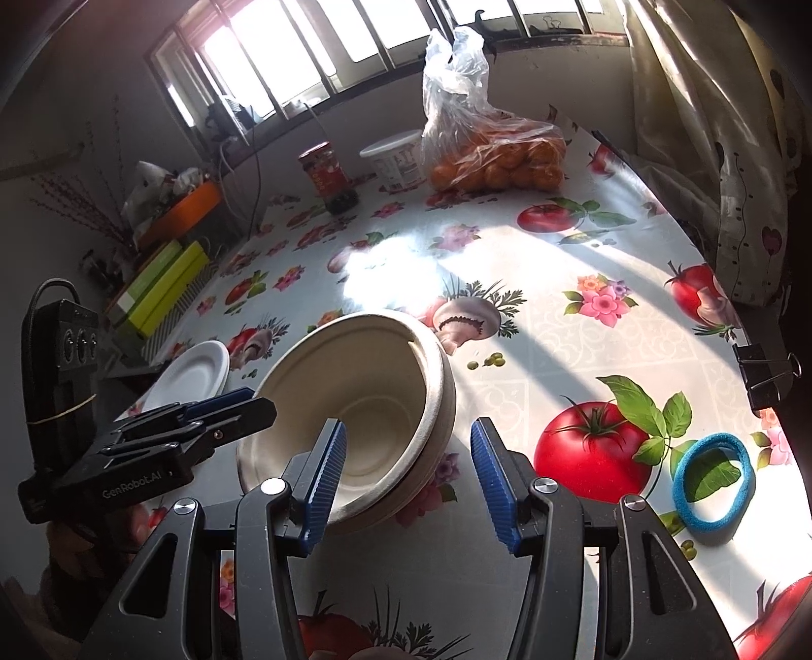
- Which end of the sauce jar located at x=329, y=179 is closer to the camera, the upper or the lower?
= the upper end
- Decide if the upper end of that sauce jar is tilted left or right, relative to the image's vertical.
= left
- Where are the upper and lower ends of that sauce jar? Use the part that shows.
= x=311, y=148 and x=346, y=211
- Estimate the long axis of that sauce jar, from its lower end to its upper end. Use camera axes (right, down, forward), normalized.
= [-0.37, -0.66, -0.66]
